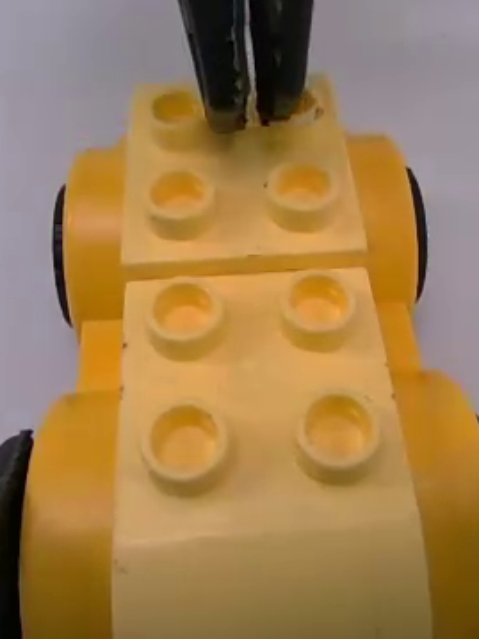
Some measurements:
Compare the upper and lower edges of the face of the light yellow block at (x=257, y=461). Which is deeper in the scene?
the upper edge

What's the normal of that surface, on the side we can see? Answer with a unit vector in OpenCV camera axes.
x=-0.03, y=-0.51, z=-0.86

